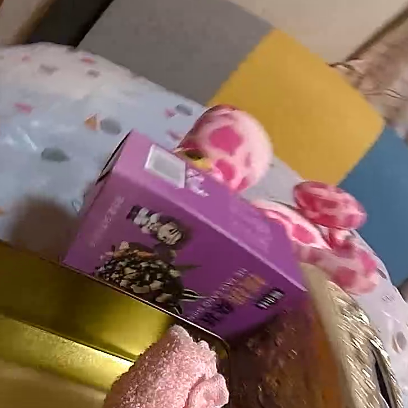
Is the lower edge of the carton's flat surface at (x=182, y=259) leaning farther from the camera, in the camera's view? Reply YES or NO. YES
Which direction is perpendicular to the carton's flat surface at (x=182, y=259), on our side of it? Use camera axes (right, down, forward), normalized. [0.05, 0.44, -0.90]
